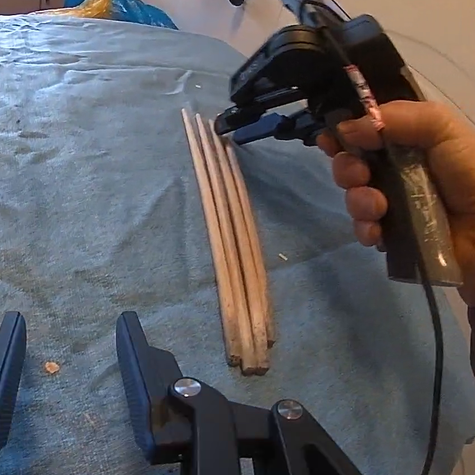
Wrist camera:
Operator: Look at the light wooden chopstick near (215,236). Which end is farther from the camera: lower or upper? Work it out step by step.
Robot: Ends: upper (183,109); lower (232,366)
Axis, lower to upper (right, down, forward): [-0.19, -0.74, 0.64]
Result: Upper
